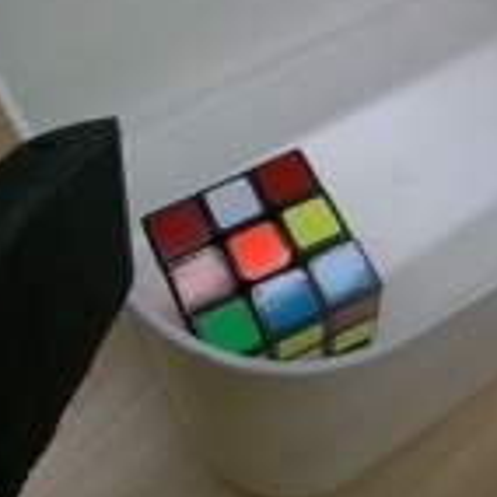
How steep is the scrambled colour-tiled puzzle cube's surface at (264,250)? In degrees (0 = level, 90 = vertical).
4°
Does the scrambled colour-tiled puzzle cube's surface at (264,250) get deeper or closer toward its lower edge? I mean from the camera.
Closer
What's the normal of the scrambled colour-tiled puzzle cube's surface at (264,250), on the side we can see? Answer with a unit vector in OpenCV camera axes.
(-0.11, -0.43, -0.90)
